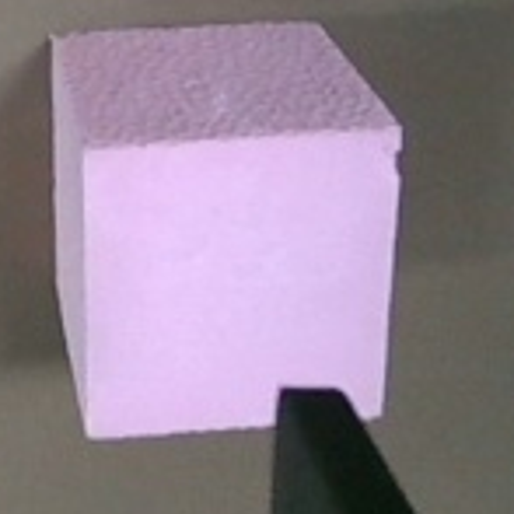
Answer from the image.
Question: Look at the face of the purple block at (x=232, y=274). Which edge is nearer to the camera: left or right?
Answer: the left edge

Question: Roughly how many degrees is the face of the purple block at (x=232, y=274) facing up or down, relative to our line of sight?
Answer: down by 30°

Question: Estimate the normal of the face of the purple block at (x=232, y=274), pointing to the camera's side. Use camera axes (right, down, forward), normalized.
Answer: x=0.21, y=0.47, z=-0.85

